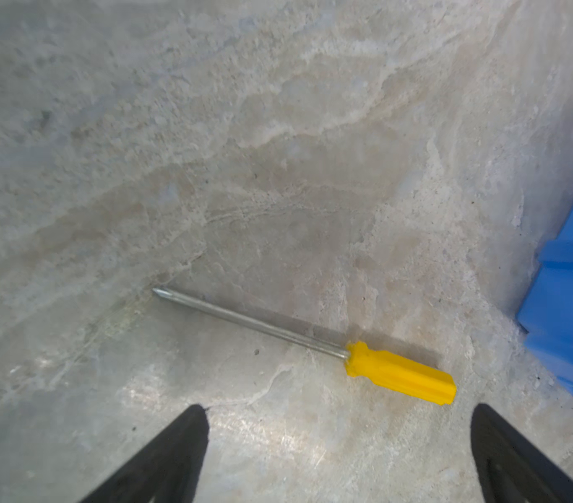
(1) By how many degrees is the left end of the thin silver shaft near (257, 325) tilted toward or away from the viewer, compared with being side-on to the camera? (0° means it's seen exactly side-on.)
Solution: 10 deg toward
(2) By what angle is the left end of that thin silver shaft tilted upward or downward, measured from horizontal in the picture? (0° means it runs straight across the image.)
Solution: 19 deg up
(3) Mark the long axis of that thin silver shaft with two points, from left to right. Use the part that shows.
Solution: (152, 289) and (349, 356)
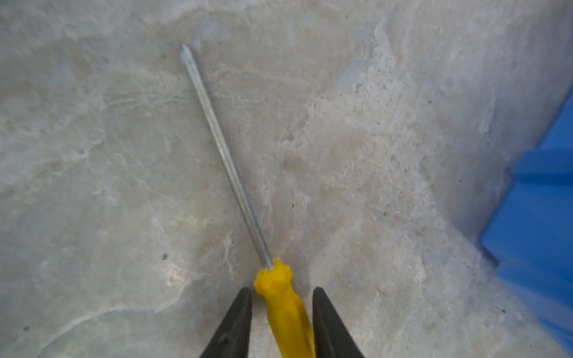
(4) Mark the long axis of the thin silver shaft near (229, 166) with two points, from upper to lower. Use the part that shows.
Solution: (183, 44) and (269, 270)
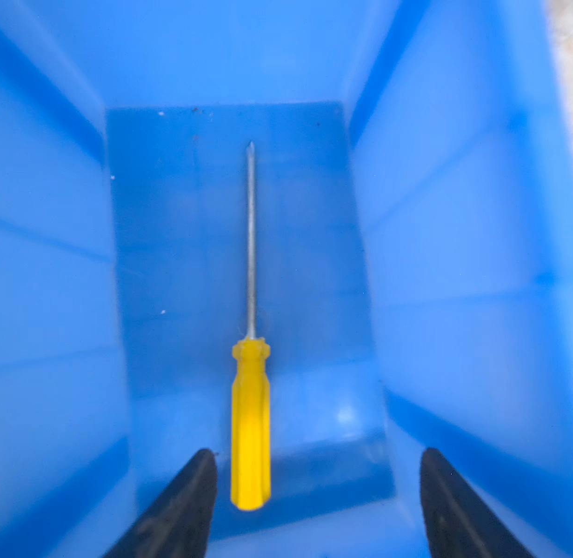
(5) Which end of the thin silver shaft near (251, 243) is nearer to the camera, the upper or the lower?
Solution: Lower
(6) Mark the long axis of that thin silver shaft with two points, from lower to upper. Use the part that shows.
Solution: (251, 339) and (251, 141)
